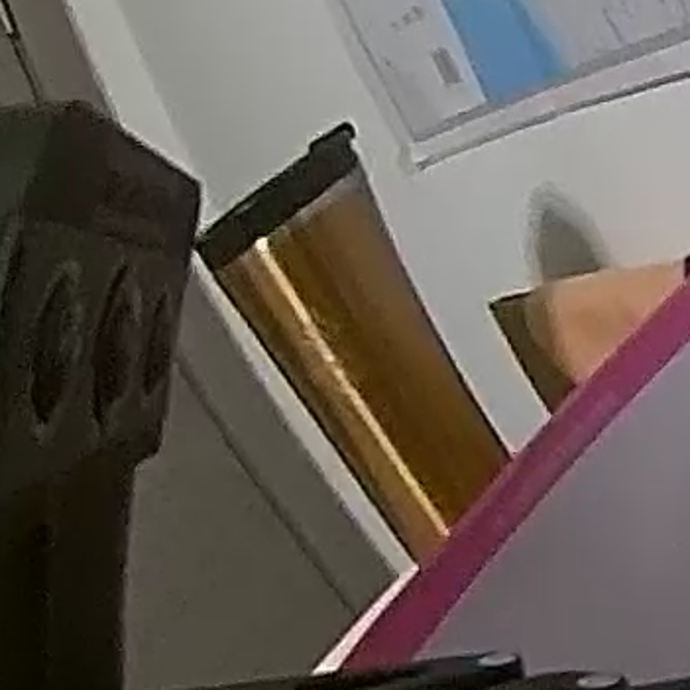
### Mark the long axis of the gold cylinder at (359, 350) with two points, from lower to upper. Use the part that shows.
(459, 529) and (273, 165)

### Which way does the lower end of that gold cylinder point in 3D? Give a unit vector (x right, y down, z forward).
[0.50, 0.83, 0.25]

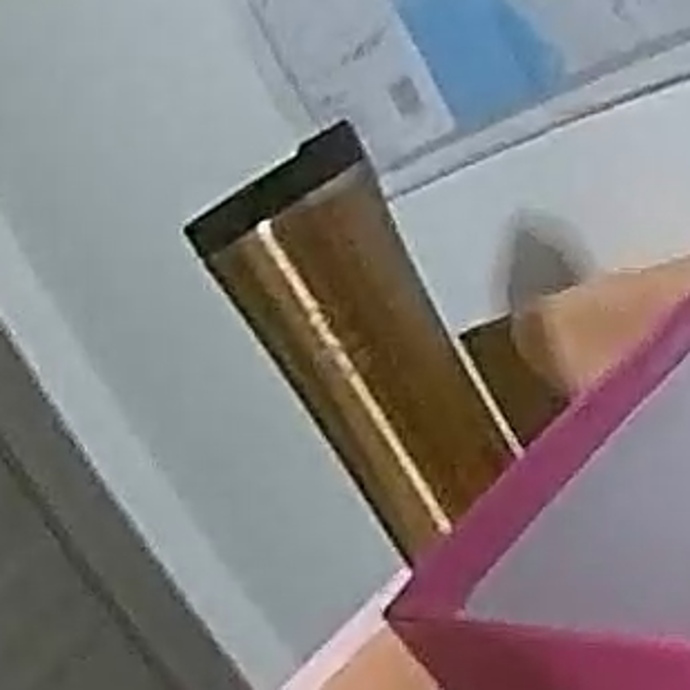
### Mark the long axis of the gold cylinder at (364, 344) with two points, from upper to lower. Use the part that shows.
(269, 165) and (467, 522)

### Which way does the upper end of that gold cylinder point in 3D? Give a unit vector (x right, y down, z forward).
[-0.50, -0.84, -0.22]

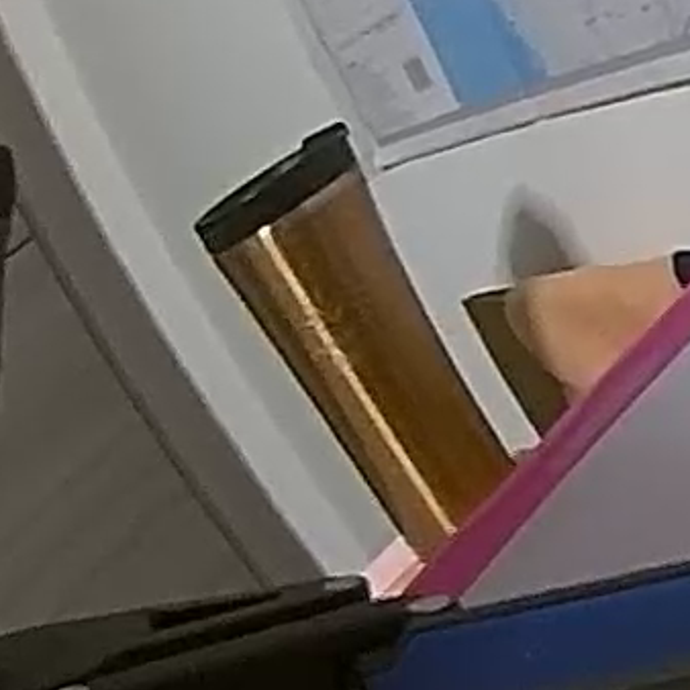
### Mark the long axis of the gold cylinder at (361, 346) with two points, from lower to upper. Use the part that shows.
(466, 525) and (267, 161)

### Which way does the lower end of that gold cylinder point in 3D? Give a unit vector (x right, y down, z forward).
[0.49, 0.83, 0.27]

